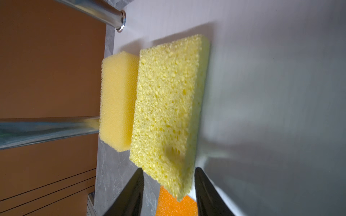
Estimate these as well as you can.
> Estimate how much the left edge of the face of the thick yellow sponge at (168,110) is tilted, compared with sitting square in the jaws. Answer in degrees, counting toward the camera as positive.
-42
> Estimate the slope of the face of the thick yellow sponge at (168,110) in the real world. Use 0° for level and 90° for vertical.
1°
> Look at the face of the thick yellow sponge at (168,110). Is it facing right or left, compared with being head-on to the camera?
left
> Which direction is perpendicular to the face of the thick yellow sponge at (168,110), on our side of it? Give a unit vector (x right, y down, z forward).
(-0.64, 0.01, -0.77)
